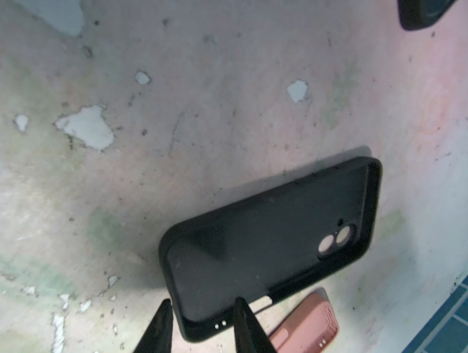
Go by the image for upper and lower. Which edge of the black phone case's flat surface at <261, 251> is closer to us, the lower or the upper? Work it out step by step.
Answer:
Normal (right, down, forward): x=0.49, y=0.28, z=-0.82
Result: upper
